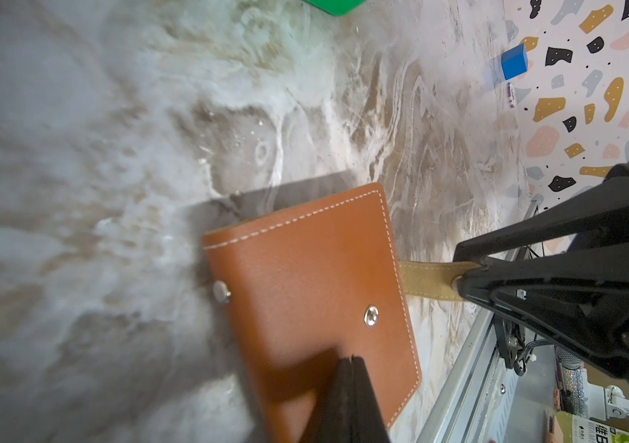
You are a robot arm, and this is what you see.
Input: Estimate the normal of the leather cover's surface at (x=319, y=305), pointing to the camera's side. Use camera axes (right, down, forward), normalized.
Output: [0.59, -0.07, -0.80]
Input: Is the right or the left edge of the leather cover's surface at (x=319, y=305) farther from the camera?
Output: right
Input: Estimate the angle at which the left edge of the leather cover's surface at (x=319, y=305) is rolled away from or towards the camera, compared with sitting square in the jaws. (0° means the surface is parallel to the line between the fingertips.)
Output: towards by 45 deg
